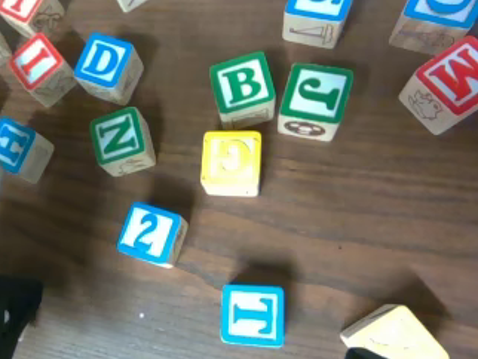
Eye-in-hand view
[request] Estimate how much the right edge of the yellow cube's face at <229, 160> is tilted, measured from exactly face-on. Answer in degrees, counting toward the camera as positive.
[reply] 5
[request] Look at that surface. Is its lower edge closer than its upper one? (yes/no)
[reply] yes
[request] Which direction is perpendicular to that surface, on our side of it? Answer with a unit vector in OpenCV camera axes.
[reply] x=-0.06, y=-0.17, z=-0.98
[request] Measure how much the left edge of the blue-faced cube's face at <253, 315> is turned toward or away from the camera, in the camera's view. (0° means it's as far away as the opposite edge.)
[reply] 1° away from the camera
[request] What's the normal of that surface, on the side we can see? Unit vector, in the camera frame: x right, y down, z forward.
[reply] x=-0.05, y=-0.25, z=-0.97
